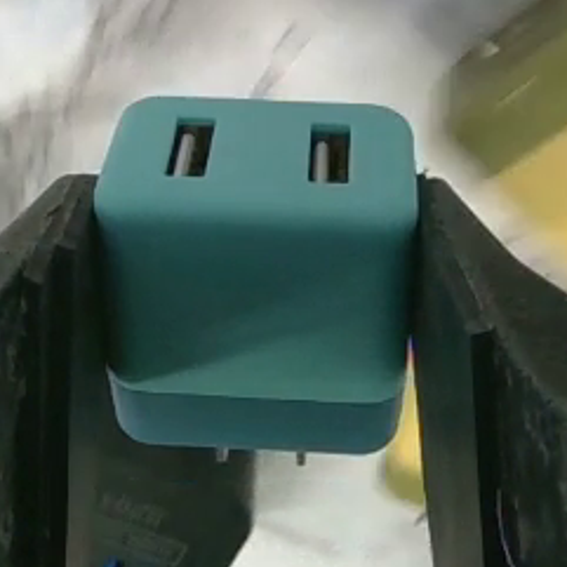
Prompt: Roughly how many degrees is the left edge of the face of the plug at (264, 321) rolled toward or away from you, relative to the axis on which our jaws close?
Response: away by 2°

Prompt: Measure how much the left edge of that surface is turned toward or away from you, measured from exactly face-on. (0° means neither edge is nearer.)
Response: away by 4°

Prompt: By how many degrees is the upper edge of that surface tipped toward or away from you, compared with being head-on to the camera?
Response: toward by 36°

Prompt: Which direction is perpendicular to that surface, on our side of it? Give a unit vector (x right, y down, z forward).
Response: (-0.04, 0.56, -0.83)

